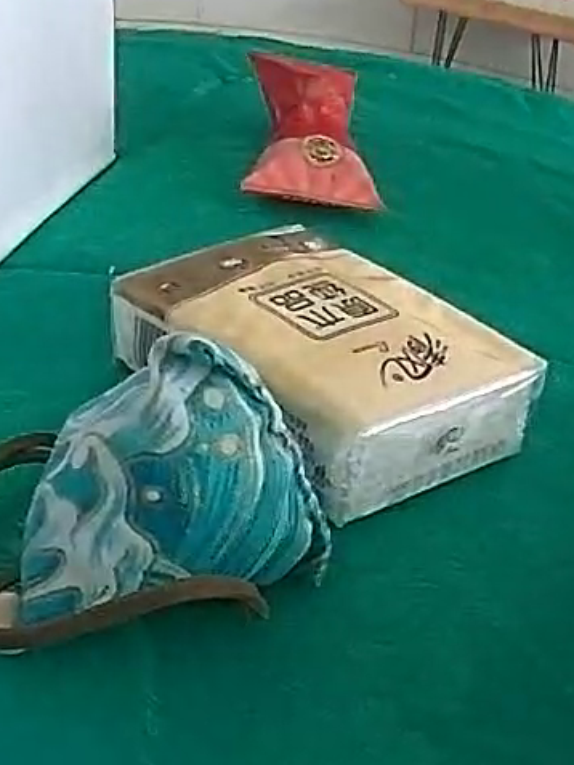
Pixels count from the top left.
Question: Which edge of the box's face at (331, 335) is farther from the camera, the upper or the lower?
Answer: The upper edge.

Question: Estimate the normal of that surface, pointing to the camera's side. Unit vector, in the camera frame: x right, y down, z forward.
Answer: [0.06, -0.82, -0.57]

